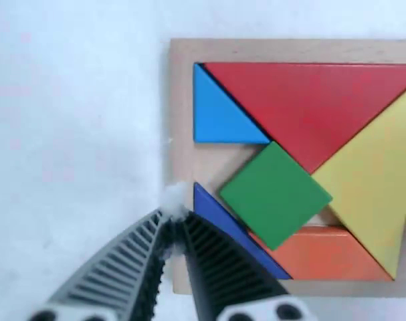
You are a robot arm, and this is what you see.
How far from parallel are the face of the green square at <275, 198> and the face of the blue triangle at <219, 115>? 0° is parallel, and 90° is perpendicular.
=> 4°
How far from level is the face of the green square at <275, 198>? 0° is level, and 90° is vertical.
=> 3°
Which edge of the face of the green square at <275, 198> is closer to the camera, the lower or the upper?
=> upper
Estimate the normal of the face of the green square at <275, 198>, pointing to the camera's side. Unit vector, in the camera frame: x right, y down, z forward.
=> (-0.04, 0.15, -0.99)
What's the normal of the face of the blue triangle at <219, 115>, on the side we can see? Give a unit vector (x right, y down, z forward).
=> (-0.01, 0.21, -0.98)
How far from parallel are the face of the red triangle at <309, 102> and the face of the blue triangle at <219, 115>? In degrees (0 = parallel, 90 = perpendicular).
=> 3°
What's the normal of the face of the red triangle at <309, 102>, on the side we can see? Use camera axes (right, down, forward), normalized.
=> (0.02, 0.18, -0.98)
